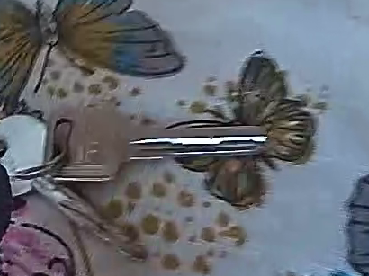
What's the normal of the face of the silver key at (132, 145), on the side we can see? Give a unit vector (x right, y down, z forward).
(-0.05, -0.46, -0.88)
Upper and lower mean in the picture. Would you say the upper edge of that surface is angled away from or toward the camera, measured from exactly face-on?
away
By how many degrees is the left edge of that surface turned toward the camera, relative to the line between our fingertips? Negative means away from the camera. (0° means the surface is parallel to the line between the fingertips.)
-1
